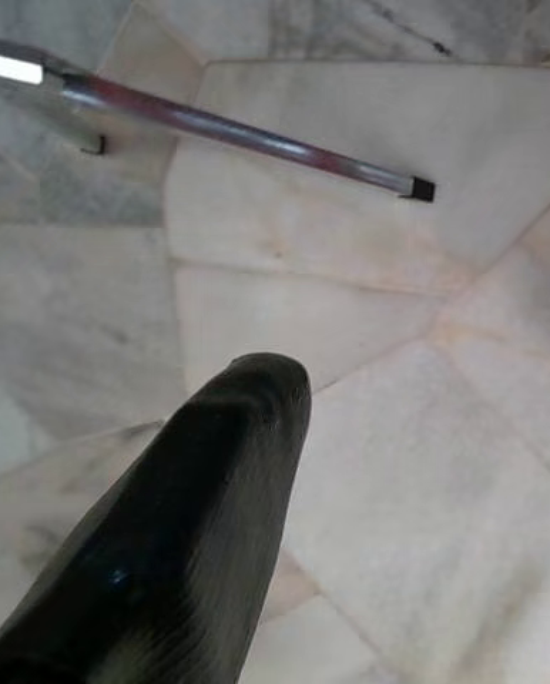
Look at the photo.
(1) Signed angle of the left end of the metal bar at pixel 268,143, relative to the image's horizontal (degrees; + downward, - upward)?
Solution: -17
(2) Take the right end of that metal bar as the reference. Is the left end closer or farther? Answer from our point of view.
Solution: closer
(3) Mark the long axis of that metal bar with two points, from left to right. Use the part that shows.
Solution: 62,81 and 434,193
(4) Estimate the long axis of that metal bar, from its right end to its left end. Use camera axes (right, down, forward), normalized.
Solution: (-0.82, 0.01, -0.57)
